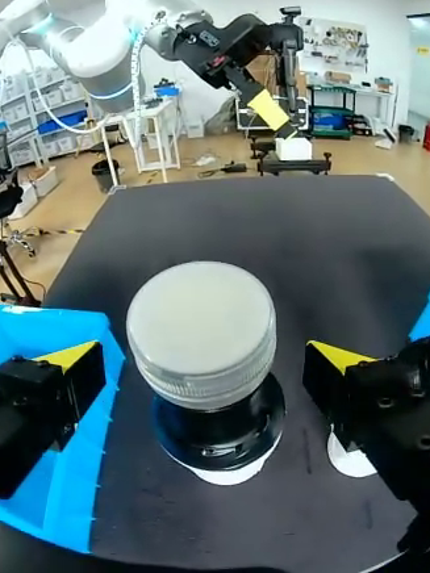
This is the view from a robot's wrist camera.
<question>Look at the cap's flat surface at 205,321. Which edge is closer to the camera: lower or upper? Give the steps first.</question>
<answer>Normal (right, down, forward): x=-0.09, y=-0.66, z=-0.75
Result: lower</answer>
